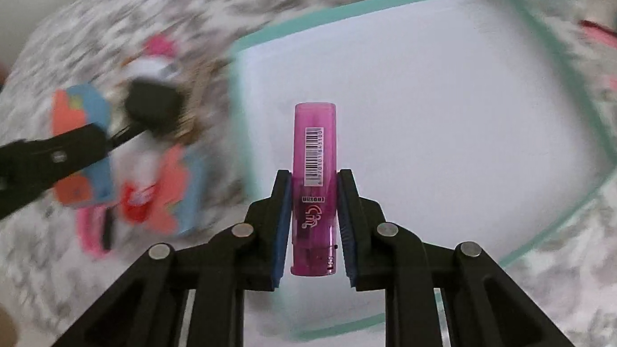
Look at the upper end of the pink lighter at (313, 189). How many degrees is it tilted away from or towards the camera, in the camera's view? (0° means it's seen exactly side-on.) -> 3° away
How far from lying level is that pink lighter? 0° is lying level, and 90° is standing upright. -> 9°
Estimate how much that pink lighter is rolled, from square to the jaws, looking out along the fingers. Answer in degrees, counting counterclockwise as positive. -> -3
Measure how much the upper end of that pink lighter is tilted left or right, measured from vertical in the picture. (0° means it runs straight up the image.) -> 2° right
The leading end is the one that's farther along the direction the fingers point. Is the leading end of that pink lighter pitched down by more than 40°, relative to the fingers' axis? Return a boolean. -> false
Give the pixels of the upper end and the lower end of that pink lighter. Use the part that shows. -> (317, 103) and (309, 276)
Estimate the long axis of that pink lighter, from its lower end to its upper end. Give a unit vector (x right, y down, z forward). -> x=0.05, y=-0.99, z=0.10
